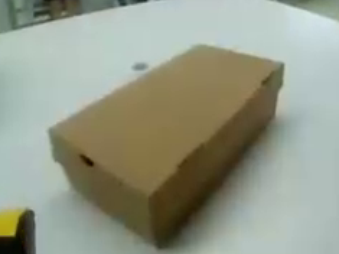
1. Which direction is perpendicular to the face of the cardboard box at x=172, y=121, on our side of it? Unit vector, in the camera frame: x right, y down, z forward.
[-0.07, -0.80, -0.59]
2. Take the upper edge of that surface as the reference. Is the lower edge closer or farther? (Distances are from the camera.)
closer
